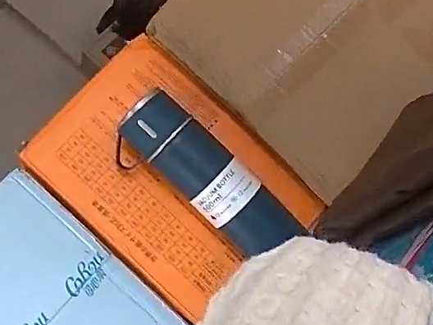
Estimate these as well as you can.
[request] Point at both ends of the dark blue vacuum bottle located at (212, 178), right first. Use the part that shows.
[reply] (287, 254) and (135, 105)
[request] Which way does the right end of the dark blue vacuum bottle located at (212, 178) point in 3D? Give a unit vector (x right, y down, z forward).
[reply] (0.71, 0.70, 0.07)
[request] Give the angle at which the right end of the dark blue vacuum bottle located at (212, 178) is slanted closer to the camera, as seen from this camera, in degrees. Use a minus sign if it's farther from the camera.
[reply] -5
